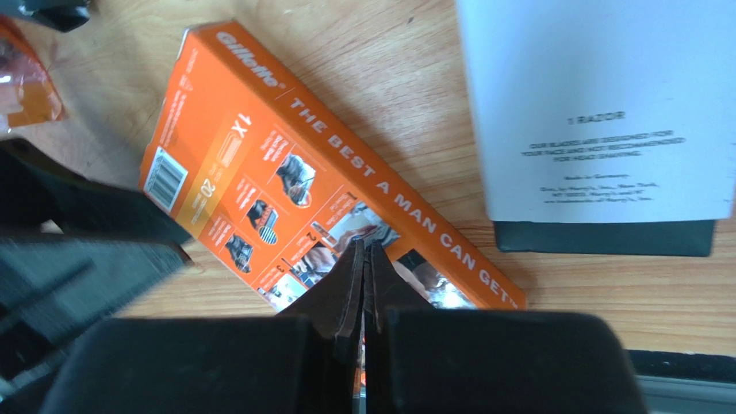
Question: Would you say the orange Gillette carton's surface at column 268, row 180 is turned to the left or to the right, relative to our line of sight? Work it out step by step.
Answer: Normal (right, down, forward): (-0.37, 0.50, -0.78)
Result: to the left

